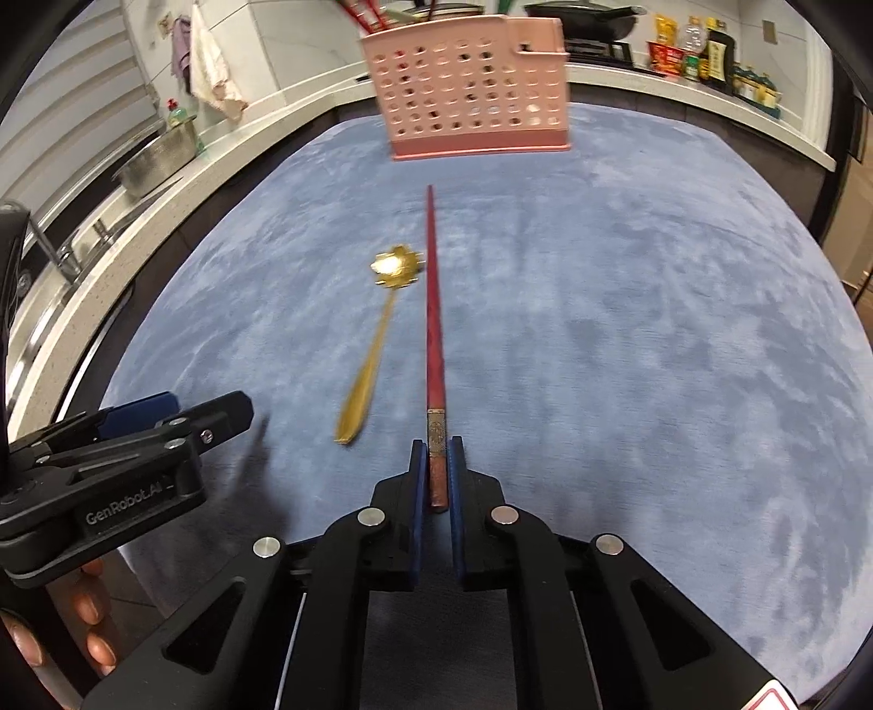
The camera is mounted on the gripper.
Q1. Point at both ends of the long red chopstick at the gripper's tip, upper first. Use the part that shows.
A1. <429, 186> and <439, 512>

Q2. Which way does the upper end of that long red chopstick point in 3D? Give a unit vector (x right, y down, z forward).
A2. (-0.03, -0.80, 0.60)

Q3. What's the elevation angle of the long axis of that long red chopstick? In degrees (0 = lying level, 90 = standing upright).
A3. 1 deg

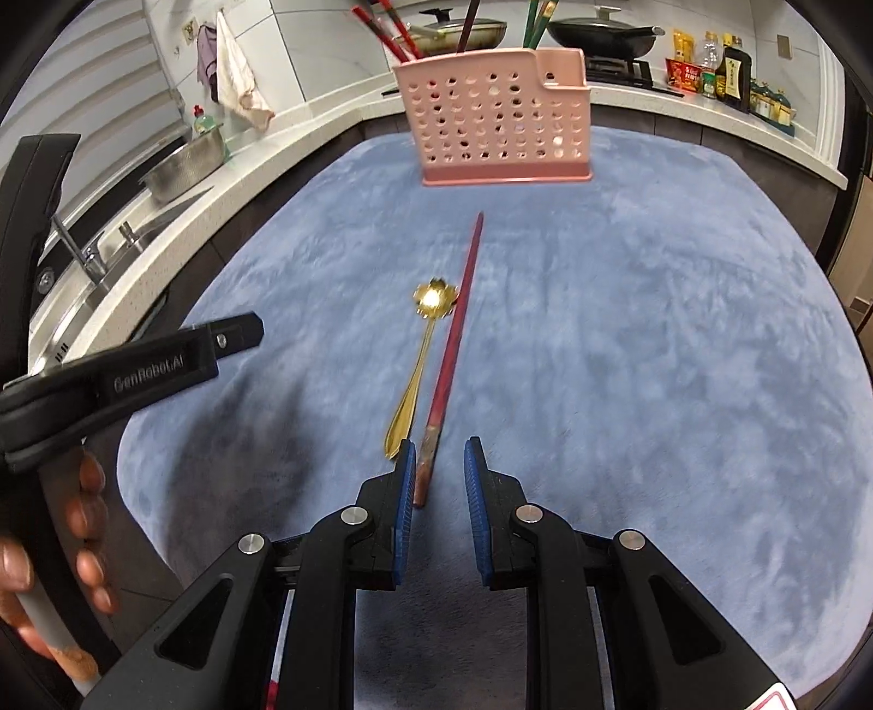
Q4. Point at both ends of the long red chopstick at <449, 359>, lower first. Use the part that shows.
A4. <415, 506> and <482, 212>

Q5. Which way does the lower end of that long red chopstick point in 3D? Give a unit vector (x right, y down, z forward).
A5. (-0.20, 0.79, -0.57)

